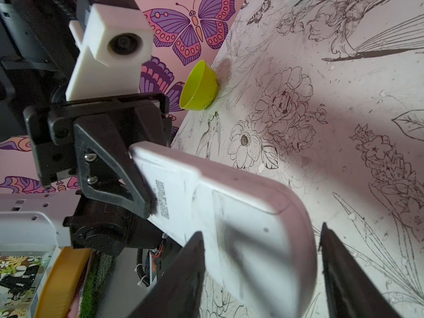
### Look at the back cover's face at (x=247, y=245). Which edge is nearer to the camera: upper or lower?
the upper edge

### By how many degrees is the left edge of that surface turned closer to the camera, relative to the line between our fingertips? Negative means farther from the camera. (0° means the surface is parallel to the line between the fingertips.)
-38

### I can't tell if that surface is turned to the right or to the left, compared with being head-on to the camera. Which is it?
to the left

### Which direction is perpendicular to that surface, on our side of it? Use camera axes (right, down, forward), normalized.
[-0.76, 0.32, -0.57]

